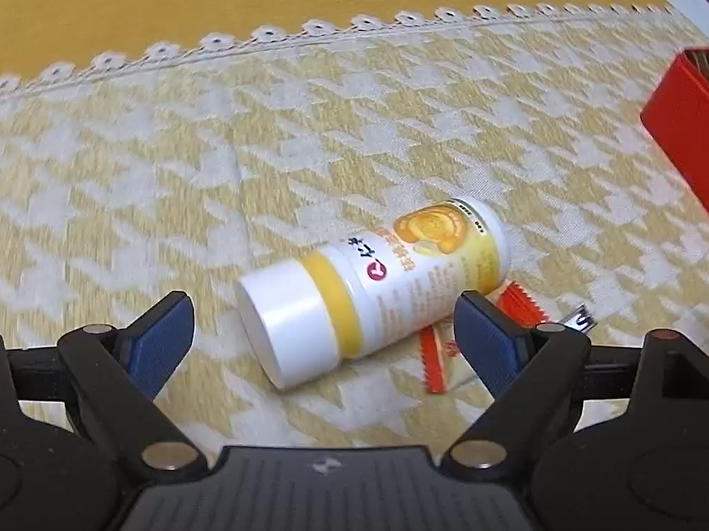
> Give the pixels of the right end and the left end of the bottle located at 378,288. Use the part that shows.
503,229 and 250,341
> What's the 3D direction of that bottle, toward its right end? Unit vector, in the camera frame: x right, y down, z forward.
[0.87, -0.36, 0.35]
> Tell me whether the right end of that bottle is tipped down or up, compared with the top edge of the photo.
Up
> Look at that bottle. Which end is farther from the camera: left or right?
The right end
